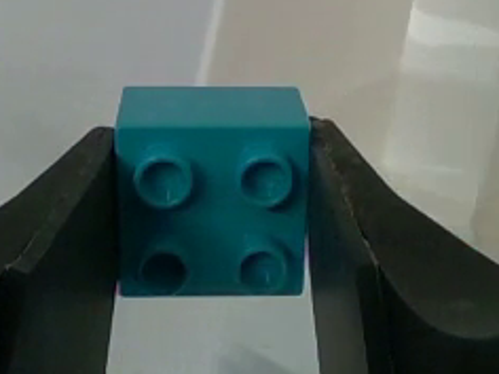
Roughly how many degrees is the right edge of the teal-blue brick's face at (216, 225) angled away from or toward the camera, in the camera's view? 1° away from the camera
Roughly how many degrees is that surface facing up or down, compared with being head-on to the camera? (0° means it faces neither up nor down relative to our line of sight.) 24° down
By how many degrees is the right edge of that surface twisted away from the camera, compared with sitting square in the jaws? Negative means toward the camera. 3
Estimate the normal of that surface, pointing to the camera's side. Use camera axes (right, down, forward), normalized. (0.05, 0.37, -0.93)
